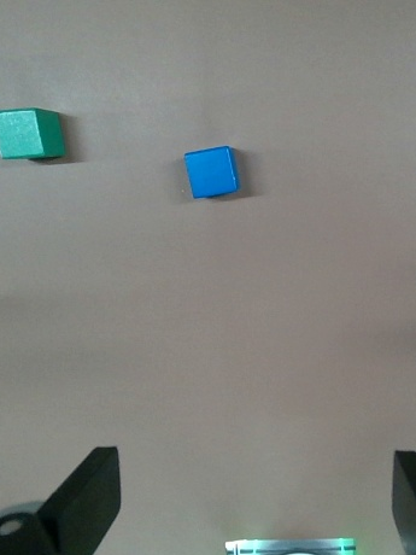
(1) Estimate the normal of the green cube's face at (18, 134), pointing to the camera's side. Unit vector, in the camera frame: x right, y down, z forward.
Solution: (-0.17, 0.25, -0.95)
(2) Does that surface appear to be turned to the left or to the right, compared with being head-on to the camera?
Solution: to the left
